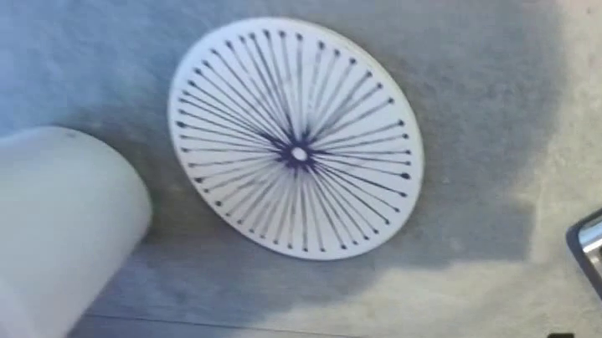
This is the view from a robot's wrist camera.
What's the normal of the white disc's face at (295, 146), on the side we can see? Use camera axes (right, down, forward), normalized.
[-0.31, 0.38, -0.87]
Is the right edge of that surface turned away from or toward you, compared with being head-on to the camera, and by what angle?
Toward by 20 degrees.
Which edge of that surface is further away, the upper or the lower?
Lower.
